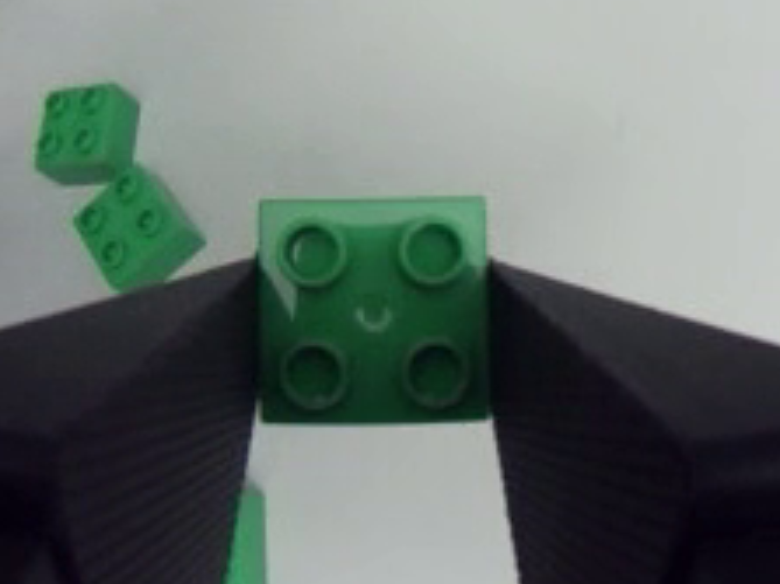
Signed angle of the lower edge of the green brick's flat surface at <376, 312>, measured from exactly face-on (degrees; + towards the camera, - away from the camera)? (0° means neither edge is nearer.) -3
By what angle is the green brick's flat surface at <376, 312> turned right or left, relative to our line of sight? 0 degrees
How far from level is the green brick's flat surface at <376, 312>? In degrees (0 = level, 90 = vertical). 21 degrees
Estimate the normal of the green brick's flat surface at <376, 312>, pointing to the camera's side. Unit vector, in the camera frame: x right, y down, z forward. [0.02, 0.02, -1.00]
